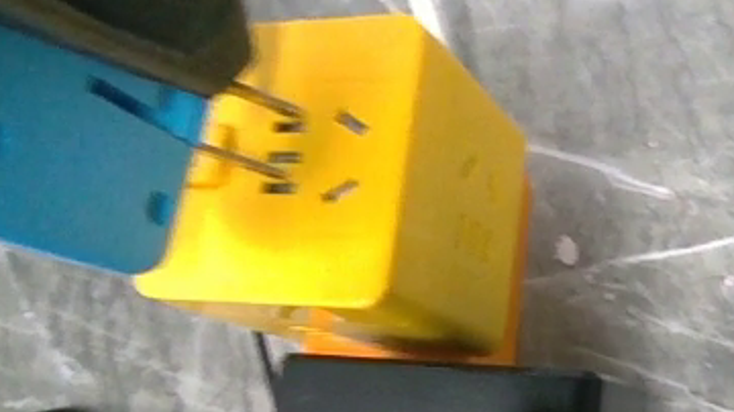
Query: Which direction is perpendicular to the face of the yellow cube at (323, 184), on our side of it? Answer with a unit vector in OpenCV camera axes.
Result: x=-0.49, y=-0.28, z=-0.83
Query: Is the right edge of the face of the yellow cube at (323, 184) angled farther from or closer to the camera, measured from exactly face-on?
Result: Closer.
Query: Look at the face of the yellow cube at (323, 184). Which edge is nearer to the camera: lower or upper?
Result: Lower.
